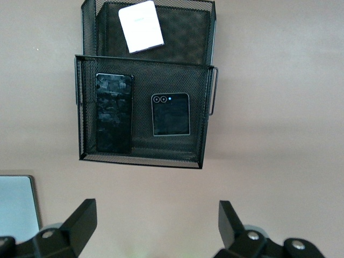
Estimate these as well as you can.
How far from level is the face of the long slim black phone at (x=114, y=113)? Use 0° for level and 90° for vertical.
3 deg.
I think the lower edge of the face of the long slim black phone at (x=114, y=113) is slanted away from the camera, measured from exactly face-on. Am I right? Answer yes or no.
Yes.
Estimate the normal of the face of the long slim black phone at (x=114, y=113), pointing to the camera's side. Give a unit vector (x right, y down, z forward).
(-0.06, 0.23, -0.97)
